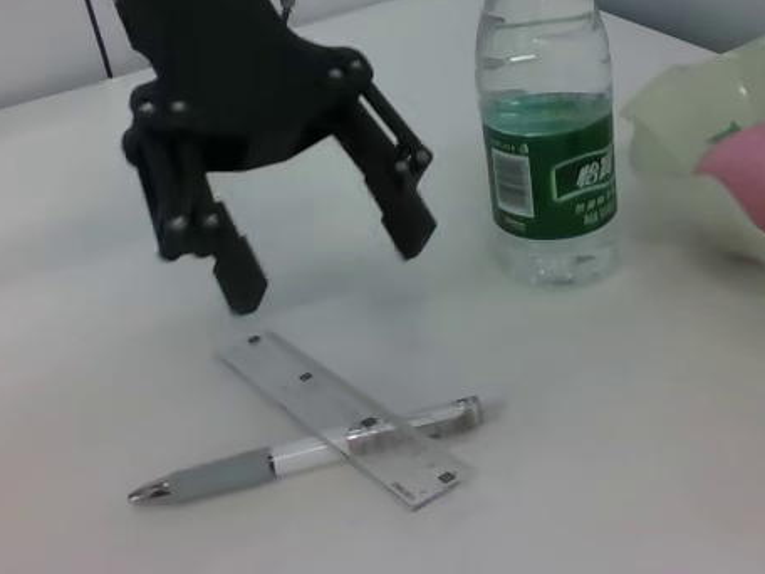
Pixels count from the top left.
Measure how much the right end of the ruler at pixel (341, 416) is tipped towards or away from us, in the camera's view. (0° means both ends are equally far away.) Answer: towards by 46 degrees
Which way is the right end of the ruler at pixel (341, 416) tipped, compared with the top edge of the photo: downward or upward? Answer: down
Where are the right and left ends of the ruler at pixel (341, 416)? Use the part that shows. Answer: (453, 500) and (232, 335)
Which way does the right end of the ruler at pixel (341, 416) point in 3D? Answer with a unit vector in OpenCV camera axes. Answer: x=0.60, y=0.33, z=-0.73
